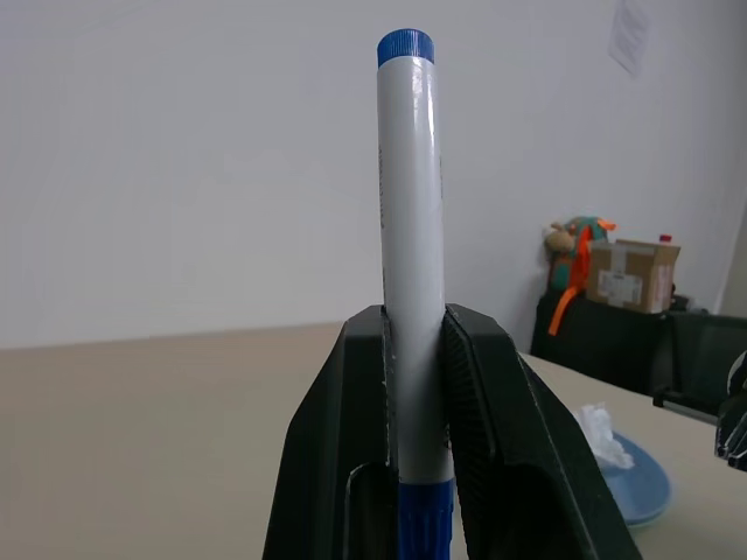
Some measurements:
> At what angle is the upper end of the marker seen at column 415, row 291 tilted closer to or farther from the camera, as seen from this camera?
4° farther
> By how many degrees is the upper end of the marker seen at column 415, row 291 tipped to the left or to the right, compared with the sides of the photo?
3° left
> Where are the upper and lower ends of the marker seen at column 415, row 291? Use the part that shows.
column 401, row 29 and column 427, row 559
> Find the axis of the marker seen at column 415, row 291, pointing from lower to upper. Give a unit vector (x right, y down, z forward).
[-0.04, -1.00, 0.09]
